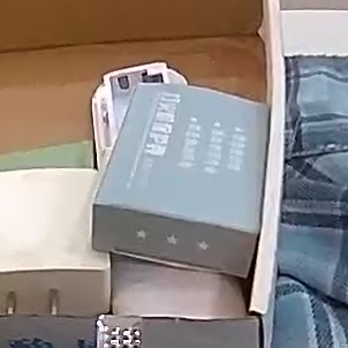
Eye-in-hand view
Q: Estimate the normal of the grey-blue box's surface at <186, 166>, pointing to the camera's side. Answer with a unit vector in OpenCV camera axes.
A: (0.10, -0.74, -0.67)
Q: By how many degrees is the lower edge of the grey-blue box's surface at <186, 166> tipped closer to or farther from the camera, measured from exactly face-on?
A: 48 deg closer to the camera
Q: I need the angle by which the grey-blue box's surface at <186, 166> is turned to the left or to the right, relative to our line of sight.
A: 9 deg to the right
